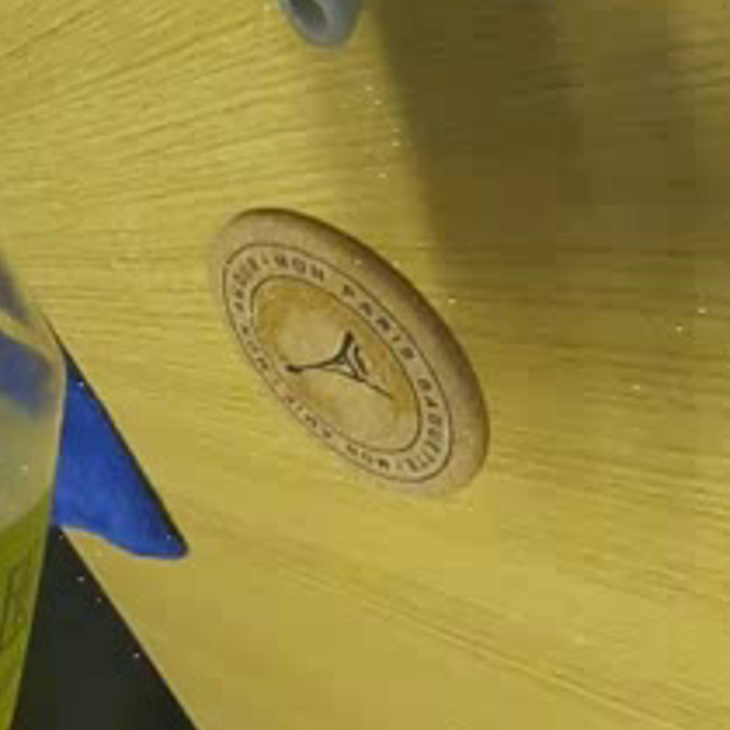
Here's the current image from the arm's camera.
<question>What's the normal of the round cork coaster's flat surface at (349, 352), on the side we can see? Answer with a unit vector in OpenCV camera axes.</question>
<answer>[-0.62, 0.60, -0.51]</answer>
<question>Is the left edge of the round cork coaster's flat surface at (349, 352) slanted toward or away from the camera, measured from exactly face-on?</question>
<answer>away from the camera</answer>
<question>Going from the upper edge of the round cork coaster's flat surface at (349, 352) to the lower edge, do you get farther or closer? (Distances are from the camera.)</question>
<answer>farther</answer>
